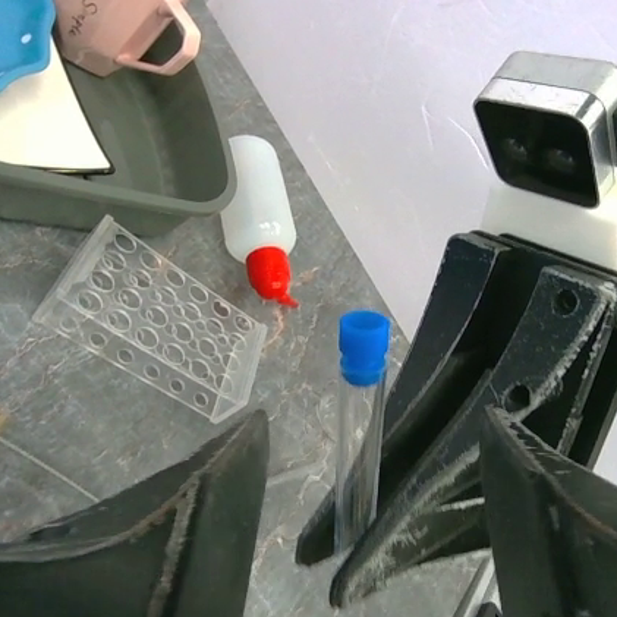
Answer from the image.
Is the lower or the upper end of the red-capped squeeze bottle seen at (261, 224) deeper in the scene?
upper

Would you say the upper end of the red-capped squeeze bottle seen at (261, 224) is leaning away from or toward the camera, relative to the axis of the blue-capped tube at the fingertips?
away

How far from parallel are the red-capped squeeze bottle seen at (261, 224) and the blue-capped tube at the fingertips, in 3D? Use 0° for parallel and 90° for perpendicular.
49°

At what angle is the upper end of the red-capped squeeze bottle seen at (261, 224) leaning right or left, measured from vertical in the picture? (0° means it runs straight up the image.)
5° left

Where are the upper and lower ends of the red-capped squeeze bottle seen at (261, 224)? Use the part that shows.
(253, 135) and (268, 308)

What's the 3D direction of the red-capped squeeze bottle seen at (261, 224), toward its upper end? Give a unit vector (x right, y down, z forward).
x=-0.10, y=-0.93, z=0.35

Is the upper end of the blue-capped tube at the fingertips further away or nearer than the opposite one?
nearer

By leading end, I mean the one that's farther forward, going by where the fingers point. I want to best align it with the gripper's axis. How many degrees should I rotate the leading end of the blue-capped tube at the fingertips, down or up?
turn it 72° down

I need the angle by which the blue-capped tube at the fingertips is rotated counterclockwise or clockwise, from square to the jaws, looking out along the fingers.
4° clockwise

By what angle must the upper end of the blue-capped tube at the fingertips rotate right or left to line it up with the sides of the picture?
turn it 3° left

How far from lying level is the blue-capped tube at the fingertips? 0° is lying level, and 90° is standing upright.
44°

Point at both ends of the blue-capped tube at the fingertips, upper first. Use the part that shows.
(365, 310) and (352, 552)

